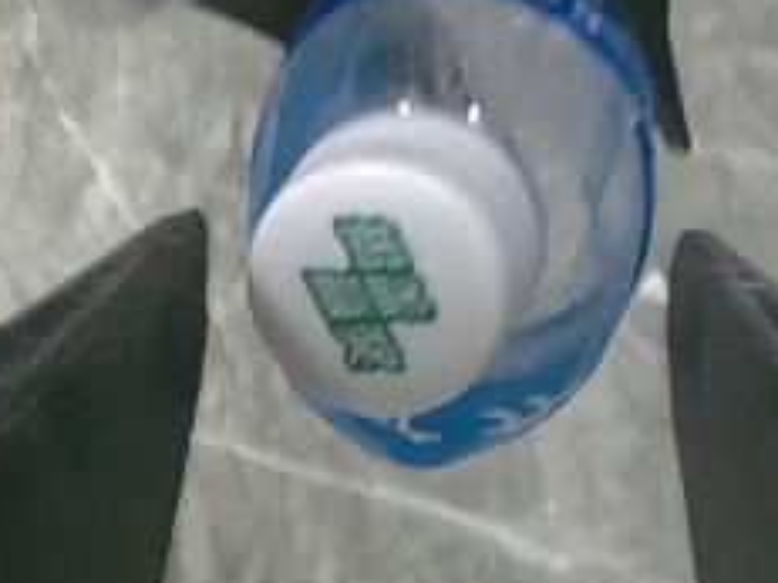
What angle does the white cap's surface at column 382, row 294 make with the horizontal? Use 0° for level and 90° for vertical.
44 deg.
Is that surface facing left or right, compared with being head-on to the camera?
Left.
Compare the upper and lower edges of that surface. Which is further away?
Lower.
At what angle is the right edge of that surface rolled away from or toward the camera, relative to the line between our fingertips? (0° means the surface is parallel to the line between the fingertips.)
Toward by 5 deg.
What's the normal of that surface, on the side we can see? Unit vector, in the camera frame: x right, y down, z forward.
x=-0.17, y=0.38, z=-0.91
